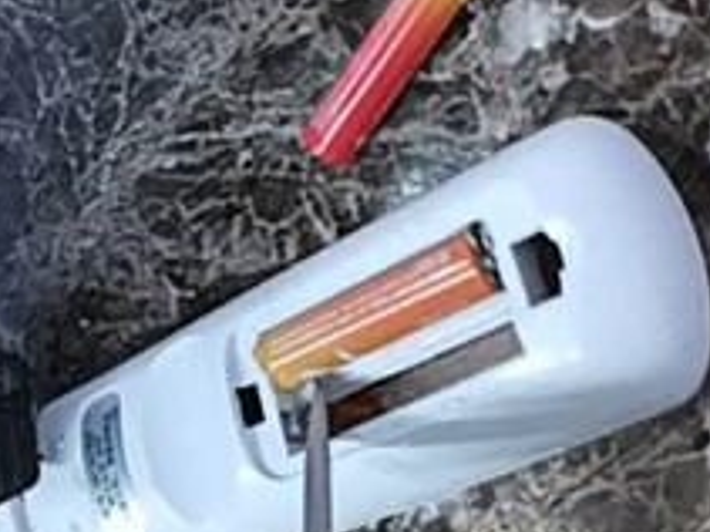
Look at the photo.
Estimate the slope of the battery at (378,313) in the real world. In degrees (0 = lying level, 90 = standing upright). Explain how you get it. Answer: Ends: right (494,257); left (262,369)
Axis, left to right (right, down, forward): [0.78, -0.41, -0.47]
Up: [-0.54, -0.03, -0.84]
Result: 1 degree
